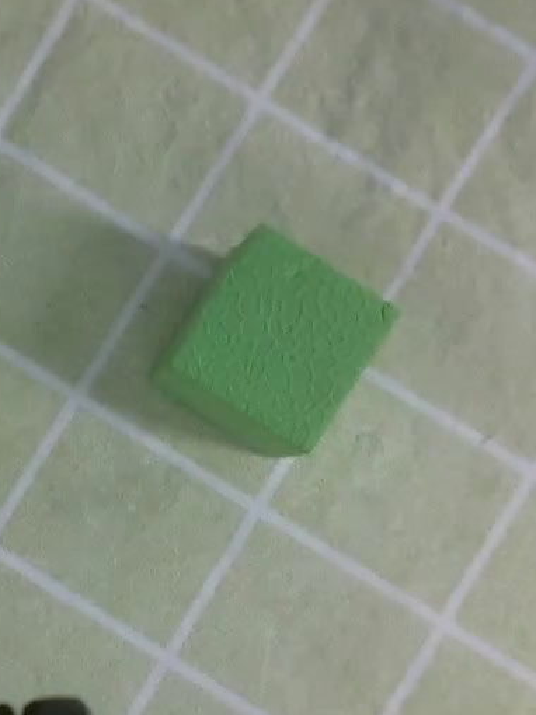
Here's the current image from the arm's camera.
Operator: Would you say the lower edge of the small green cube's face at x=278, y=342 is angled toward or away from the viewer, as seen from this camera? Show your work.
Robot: Normal (right, down, forward): (0.22, -0.14, -0.97)
Result: Toward the viewer
